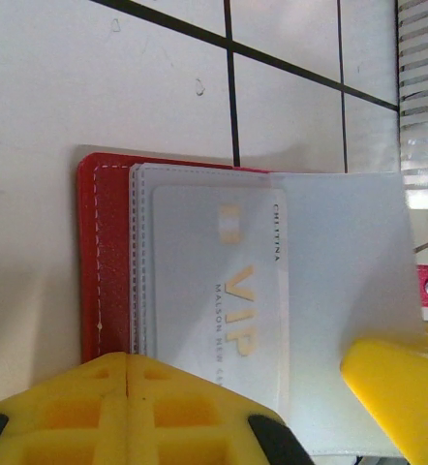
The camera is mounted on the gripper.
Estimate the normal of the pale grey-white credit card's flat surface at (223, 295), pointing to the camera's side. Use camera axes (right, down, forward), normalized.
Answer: x=0.70, y=-0.01, z=-0.72
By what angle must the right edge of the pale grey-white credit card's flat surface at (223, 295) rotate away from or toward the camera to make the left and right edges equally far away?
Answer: turn it toward the camera by 46°
